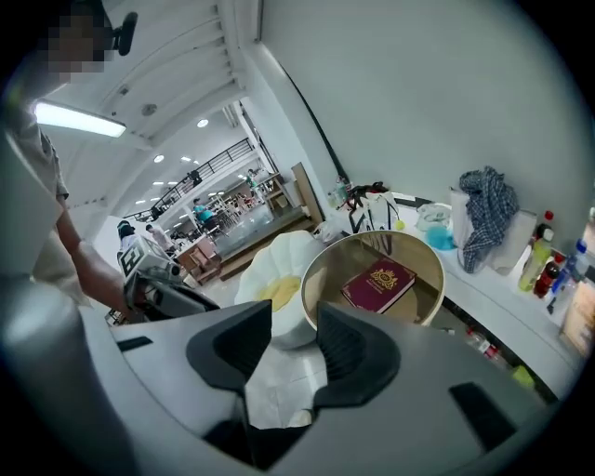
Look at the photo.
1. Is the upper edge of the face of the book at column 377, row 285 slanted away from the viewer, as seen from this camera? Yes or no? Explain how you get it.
Normal (right, down, forward): [-0.46, -0.78, -0.43]
Result: Yes.
